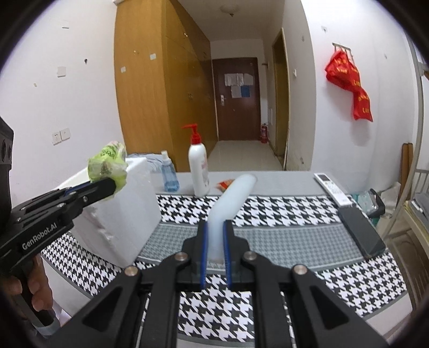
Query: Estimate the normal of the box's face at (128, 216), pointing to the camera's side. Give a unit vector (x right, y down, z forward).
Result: (0.97, 0.03, -0.22)
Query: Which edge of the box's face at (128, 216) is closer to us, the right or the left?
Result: Left.
